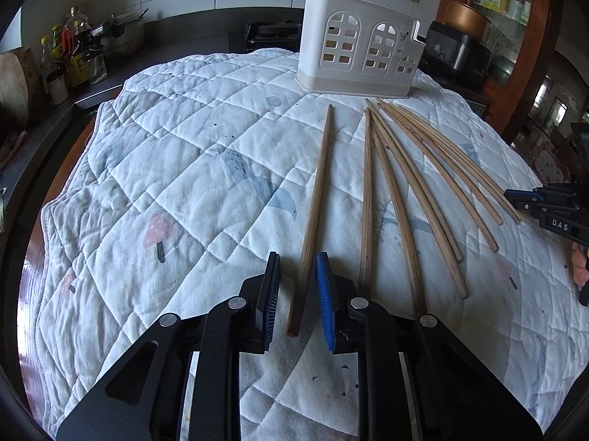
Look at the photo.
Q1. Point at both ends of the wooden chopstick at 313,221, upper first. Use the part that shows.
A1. 331,104 and 292,337

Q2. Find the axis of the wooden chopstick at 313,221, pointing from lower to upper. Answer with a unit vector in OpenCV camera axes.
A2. [0.18, -0.80, 0.57]

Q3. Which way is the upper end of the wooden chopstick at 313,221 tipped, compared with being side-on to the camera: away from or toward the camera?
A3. Away

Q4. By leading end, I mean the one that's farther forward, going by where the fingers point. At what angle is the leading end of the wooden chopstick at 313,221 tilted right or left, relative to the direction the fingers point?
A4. Right by 12 degrees

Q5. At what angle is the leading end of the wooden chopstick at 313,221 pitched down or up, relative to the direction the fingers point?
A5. Up by 35 degrees

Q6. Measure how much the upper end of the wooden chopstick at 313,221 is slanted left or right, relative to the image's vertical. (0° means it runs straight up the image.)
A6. Right by 10 degrees

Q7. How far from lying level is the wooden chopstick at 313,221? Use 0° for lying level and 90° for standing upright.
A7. 0 degrees

